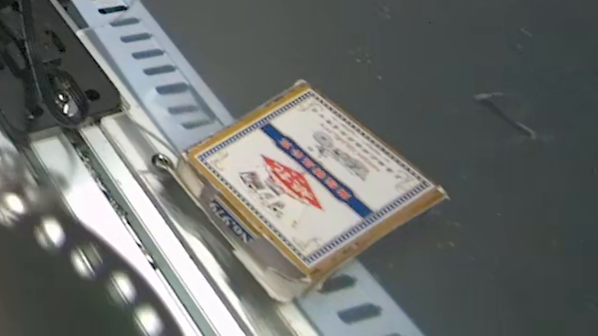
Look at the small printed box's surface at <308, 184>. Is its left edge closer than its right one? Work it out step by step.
Normal (right, down, forward): x=0.33, y=-0.53, z=-0.78
Result: yes
